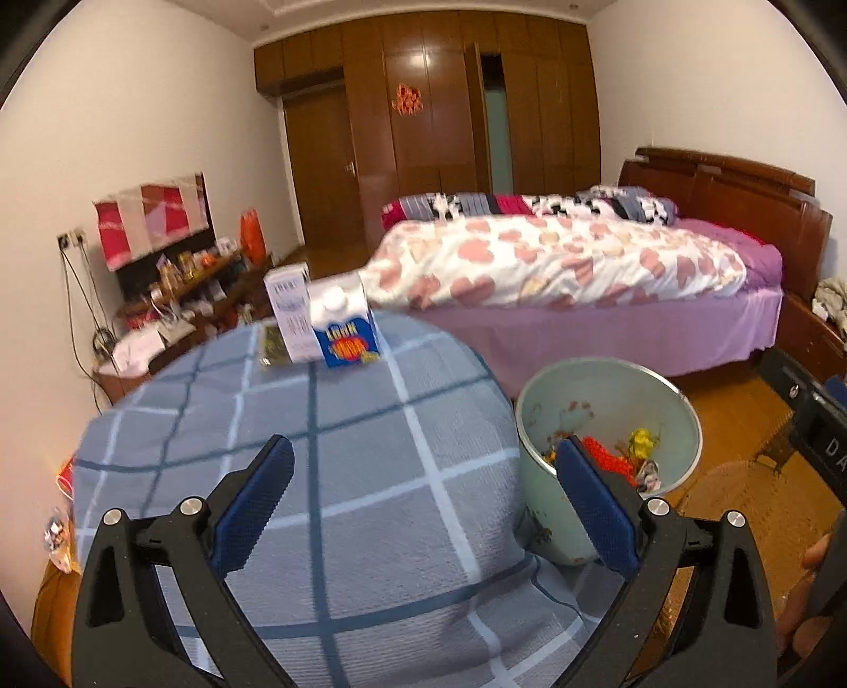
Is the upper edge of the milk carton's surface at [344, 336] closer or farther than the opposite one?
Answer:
Closer.
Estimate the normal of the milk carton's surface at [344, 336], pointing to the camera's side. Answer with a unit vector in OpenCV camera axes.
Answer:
(0.21, 0.57, -0.80)
